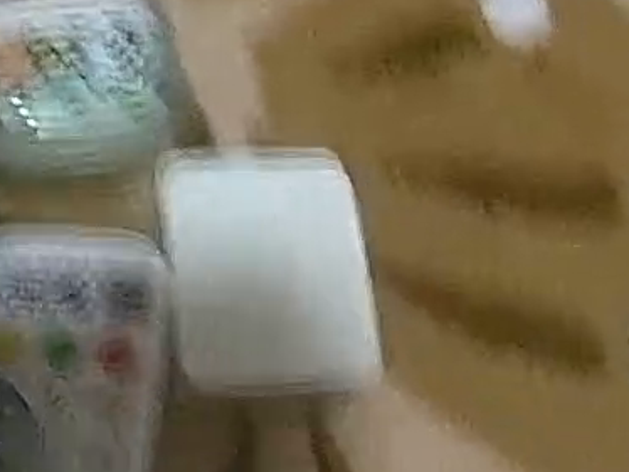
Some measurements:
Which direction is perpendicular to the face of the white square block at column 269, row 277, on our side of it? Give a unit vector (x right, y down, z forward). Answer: x=0.31, y=-0.41, z=-0.86
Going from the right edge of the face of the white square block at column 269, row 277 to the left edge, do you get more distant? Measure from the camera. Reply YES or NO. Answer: NO
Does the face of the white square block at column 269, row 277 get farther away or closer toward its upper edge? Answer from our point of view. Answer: Farther away
